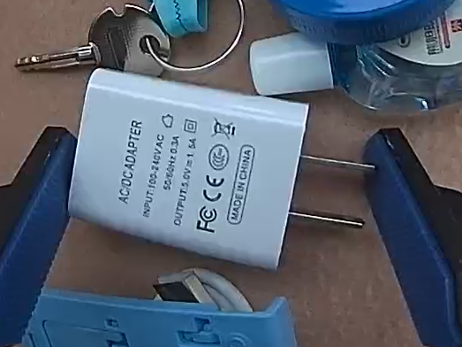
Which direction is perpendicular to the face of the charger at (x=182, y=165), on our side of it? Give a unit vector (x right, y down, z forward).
[-0.14, 0.15, -0.98]

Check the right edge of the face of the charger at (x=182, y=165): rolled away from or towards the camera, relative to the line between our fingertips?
Towards

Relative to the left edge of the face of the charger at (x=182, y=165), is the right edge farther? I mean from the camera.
No

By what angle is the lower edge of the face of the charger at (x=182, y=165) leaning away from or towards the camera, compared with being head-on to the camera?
8 degrees away

